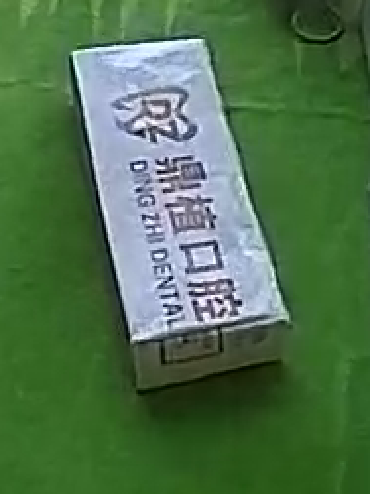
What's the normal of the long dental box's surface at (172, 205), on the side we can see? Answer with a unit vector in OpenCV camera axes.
[0.04, -0.60, -0.80]
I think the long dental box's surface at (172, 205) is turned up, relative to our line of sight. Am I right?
yes
